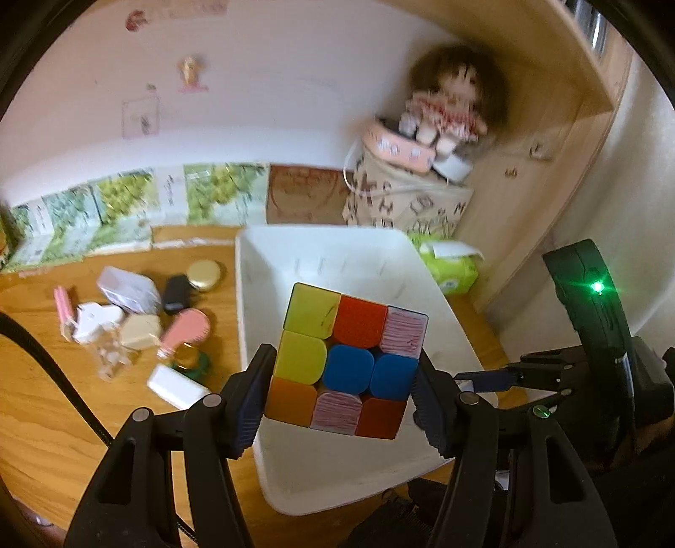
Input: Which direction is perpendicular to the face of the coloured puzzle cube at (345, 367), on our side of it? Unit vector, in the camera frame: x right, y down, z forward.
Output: x=0.12, y=-0.20, z=-0.97
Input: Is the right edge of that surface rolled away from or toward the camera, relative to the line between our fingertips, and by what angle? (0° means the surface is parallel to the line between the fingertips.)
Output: away from the camera by 6 deg
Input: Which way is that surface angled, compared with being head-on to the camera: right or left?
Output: right
